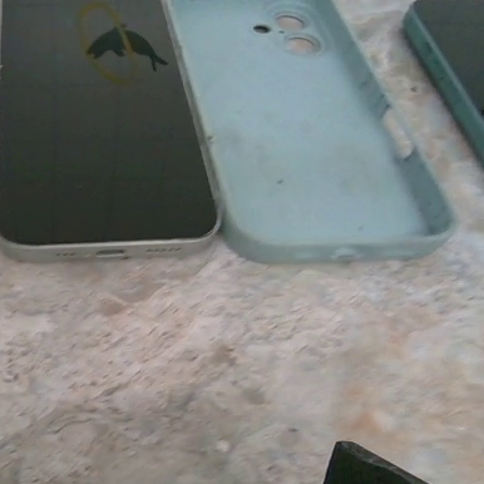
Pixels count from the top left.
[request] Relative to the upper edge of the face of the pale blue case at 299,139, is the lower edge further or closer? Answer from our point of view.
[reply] closer
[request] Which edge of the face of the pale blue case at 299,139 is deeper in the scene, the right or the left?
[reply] right
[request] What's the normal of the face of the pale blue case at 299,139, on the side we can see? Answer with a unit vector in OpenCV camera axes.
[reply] (0.29, -0.61, -0.74)
